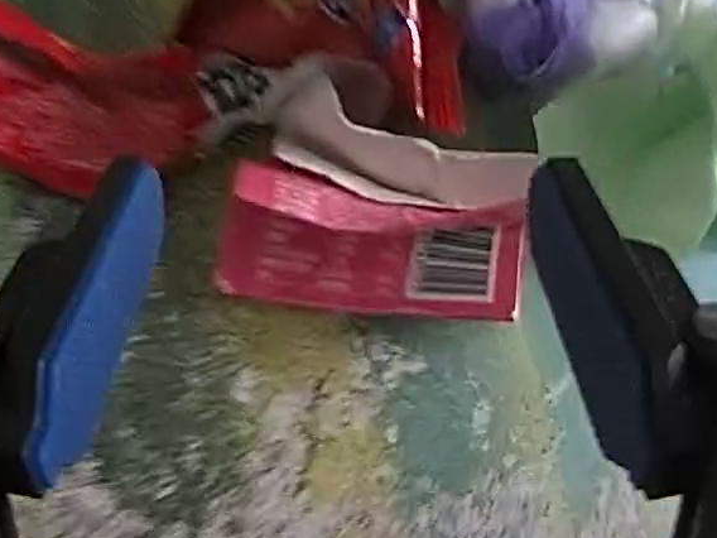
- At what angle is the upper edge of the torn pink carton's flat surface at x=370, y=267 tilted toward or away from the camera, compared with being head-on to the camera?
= 10° toward the camera
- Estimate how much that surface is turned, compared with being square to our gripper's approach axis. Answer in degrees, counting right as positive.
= -3
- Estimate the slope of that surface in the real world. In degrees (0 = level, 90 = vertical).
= 28°
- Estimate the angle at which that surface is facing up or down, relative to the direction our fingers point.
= 28° up
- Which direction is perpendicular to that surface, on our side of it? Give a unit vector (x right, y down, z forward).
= x=-0.01, y=0.17, z=-0.98
